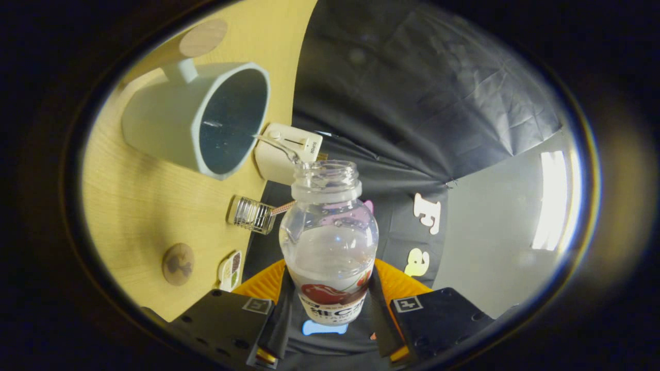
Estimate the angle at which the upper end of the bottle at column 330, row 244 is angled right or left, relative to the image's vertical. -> left by 3 deg
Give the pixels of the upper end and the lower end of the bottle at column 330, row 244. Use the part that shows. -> column 326, row 160 and column 335, row 325
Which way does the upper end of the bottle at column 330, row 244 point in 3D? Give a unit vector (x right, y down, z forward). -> [-0.04, -1.00, 0.00]
